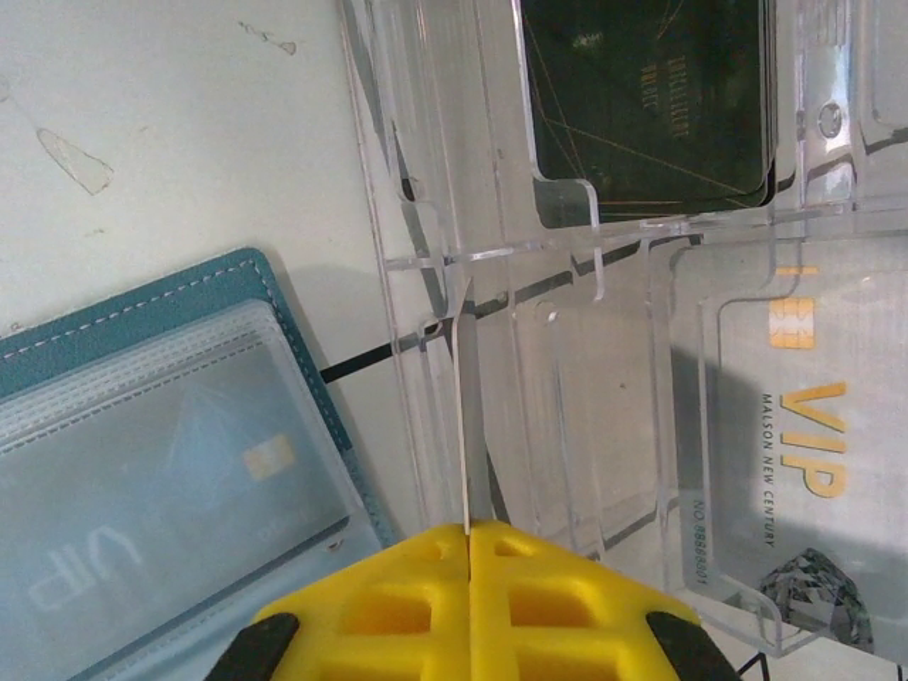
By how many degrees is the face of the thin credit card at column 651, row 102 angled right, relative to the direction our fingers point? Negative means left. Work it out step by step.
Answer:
Normal (right, down, forward): [-0.71, 0.32, -0.63]
Fingers: [0.00, -0.44, 0.90]
Result: -45
